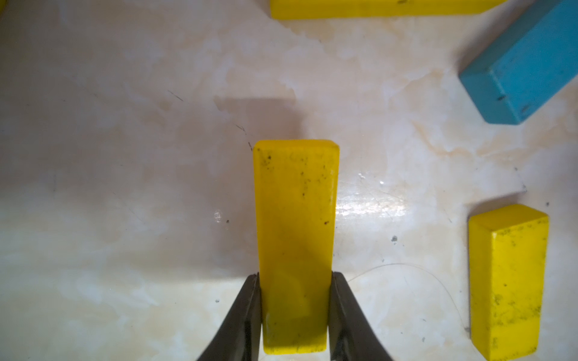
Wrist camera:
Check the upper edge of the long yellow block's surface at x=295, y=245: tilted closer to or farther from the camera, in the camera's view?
Closer.

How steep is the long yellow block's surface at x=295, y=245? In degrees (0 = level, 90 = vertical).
1°.

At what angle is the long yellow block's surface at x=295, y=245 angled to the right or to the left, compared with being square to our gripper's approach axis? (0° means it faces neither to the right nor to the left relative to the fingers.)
3° right.

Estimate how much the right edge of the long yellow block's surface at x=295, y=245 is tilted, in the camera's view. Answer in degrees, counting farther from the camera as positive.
5

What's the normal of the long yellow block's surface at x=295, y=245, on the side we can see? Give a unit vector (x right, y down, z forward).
x=0.04, y=0.30, z=-0.95

